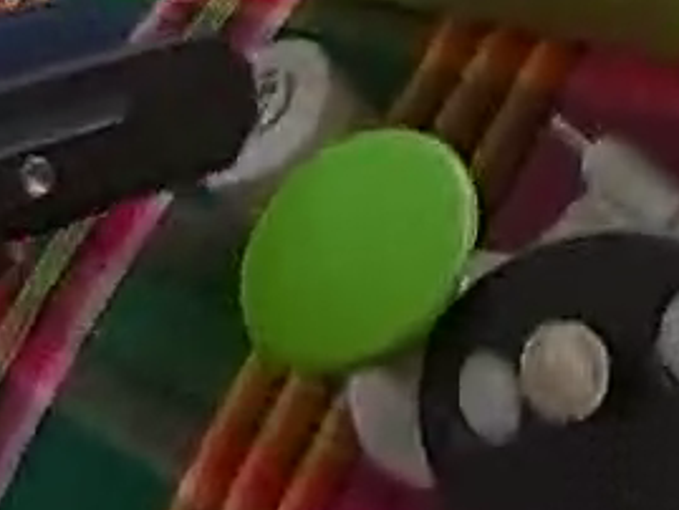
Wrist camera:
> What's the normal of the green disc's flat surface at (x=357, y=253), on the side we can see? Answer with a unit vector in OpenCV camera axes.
[-0.51, -0.54, -0.66]
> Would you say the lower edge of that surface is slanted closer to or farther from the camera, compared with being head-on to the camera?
Closer.
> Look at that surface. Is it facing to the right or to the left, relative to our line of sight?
Left.
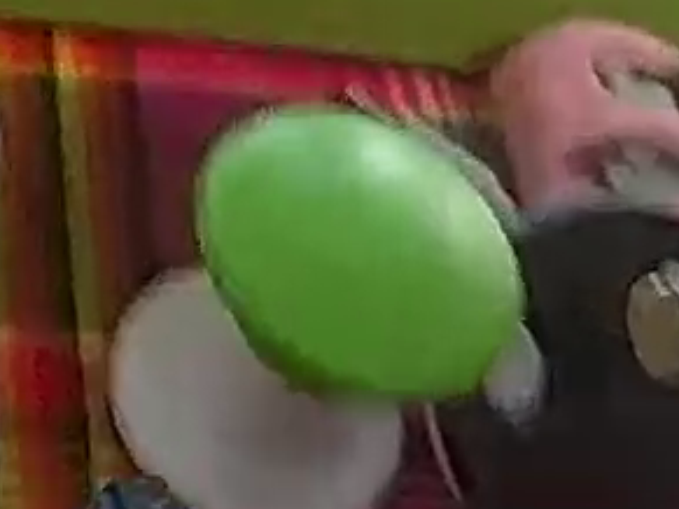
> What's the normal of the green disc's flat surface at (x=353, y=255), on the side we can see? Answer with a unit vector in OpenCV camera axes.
[0.39, -0.57, -0.72]
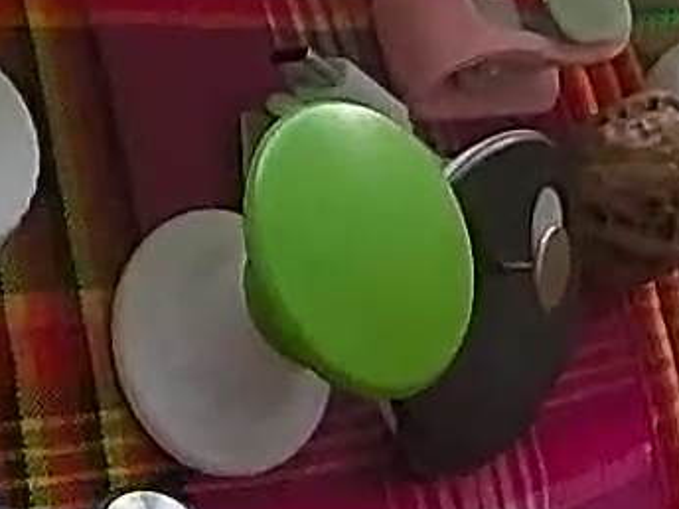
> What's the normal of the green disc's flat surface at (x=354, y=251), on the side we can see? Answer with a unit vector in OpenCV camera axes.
[0.61, -0.39, -0.69]
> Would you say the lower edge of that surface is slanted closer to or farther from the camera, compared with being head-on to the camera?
Closer.
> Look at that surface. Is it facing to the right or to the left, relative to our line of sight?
Right.
